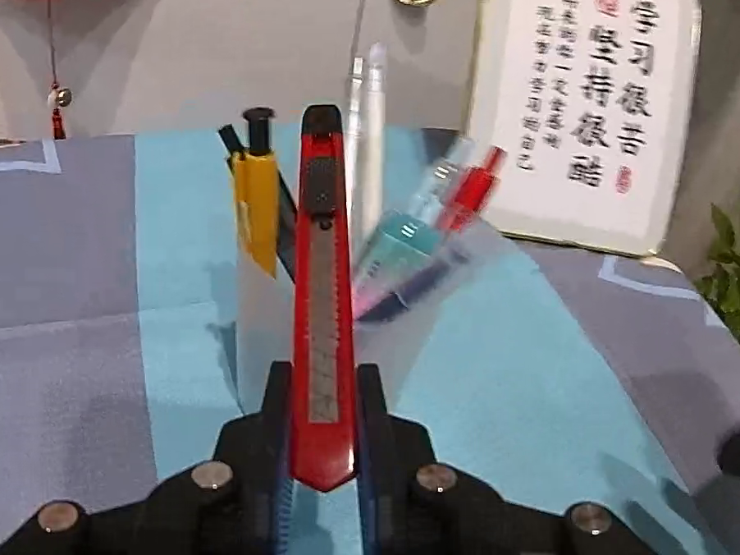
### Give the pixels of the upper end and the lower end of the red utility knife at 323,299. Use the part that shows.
324,105 and 322,492

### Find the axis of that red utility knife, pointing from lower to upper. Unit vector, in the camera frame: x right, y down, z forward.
x=-0.05, y=-0.82, z=0.57

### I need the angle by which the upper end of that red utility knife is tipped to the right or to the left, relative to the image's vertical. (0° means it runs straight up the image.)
0°.

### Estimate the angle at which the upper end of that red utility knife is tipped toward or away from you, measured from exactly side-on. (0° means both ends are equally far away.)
Away from me by 39°.

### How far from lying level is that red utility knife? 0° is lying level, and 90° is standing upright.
11°.

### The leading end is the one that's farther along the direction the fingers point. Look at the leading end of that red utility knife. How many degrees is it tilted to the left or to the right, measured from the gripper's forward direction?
0°.

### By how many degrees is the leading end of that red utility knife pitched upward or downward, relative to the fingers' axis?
Upward by 37°.

